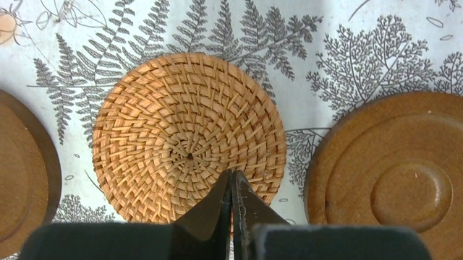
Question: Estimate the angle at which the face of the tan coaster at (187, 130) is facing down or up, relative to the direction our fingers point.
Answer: 40 degrees up

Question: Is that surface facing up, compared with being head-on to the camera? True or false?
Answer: false

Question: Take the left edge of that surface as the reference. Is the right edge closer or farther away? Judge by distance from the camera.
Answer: closer

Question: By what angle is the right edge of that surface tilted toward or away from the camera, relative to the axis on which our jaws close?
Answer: 5 degrees toward the camera

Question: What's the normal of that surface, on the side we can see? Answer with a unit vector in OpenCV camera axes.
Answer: (-0.10, 0.14, -0.99)

